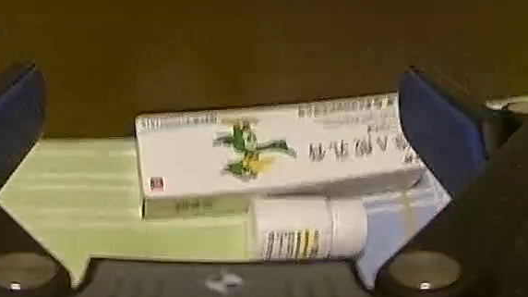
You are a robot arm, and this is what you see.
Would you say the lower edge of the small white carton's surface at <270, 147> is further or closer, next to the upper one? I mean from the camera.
closer
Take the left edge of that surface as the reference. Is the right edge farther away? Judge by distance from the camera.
yes
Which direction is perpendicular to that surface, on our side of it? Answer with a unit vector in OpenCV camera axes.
x=0.16, y=-0.41, z=-0.90
